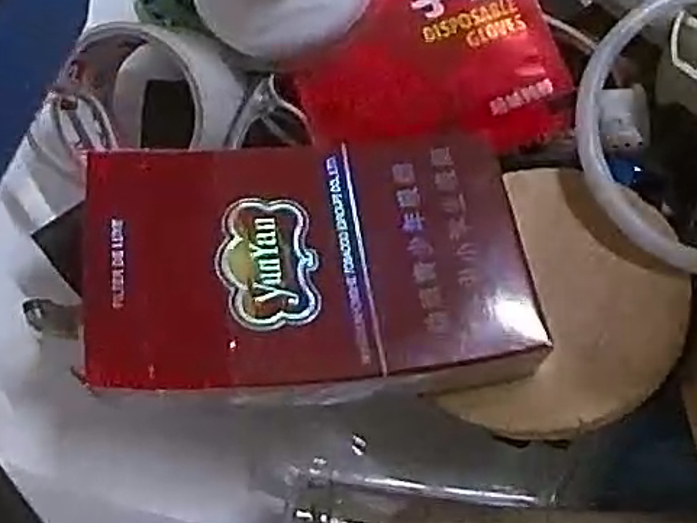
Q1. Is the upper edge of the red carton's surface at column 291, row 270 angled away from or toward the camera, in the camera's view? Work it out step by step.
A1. Normal (right, down, forward): [0.01, -0.31, -0.95]
Result: away from the camera

